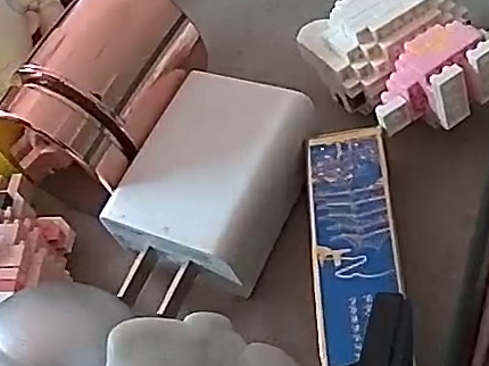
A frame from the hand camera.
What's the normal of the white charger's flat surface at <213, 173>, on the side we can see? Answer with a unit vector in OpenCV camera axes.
x=-0.26, y=-0.55, z=-0.79
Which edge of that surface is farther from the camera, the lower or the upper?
Upper.
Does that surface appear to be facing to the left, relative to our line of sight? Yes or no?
Yes.
